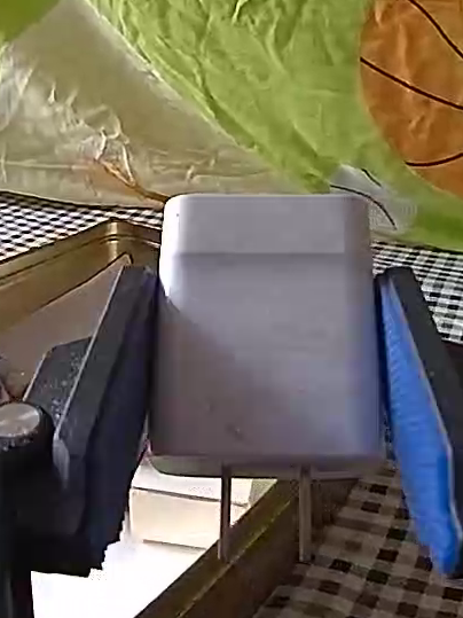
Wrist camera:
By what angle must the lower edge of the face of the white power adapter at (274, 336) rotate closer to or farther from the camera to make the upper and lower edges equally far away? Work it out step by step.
Normal (right, down, forward): [-0.07, -0.32, -0.95]
Result: turn it farther from the camera by 16°

